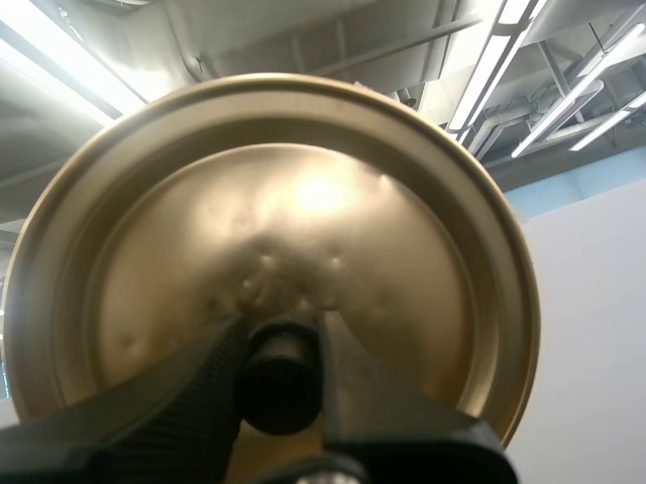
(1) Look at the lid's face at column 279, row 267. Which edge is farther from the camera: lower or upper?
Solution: Lower
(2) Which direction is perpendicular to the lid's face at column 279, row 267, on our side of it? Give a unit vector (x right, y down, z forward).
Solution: [0.02, 0.08, -1.00]
